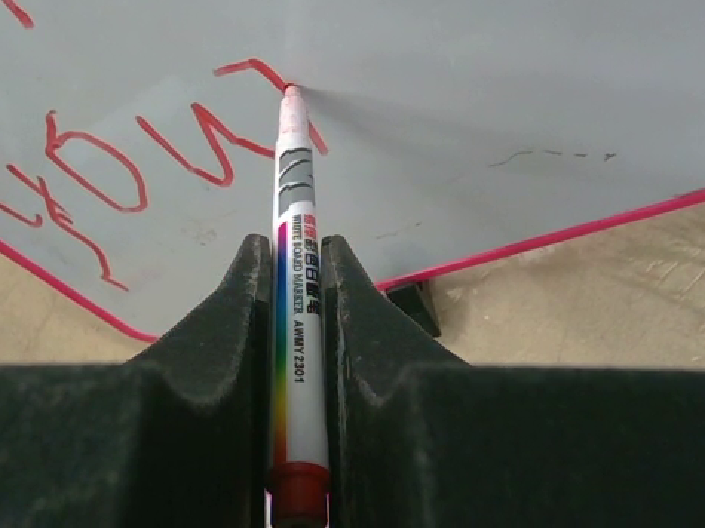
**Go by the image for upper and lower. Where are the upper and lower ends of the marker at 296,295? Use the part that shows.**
291,86 and 301,527

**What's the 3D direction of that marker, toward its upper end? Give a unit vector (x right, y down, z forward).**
(-0.09, -0.62, 0.78)

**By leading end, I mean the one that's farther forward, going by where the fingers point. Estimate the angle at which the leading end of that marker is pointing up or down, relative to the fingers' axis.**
15° down

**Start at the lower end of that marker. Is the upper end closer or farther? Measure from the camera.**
Farther

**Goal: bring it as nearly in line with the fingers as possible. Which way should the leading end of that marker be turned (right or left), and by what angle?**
Turn it 1° right

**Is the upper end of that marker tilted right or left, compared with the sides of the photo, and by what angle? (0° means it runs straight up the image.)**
1° left

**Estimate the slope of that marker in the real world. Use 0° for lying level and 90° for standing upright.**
34°

